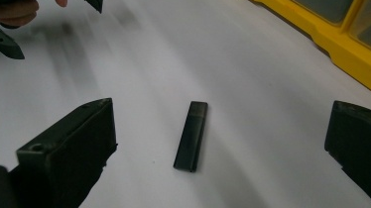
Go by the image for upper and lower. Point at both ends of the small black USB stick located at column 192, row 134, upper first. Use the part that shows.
column 200, row 101 and column 184, row 170

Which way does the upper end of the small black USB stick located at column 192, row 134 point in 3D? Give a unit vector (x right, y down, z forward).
[0.23, -0.85, 0.47]

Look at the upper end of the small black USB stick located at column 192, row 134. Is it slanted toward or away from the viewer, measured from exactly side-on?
away

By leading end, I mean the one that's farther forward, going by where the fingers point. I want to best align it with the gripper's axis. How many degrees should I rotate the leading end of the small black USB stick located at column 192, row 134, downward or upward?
turn it 39 deg down

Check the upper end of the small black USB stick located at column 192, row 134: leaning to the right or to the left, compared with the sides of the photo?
right

